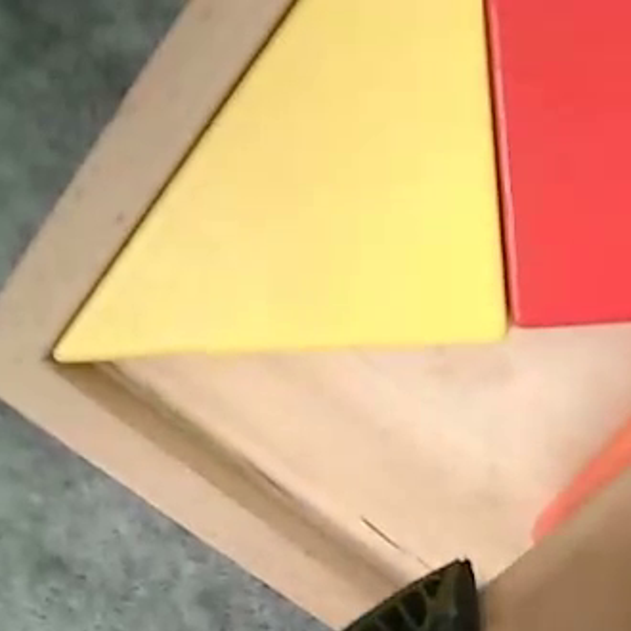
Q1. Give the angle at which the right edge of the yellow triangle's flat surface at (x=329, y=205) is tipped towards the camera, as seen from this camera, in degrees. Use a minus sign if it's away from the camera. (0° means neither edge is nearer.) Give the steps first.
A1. Normal (right, down, forward): (-0.25, 0.26, -0.93)
Result: 14

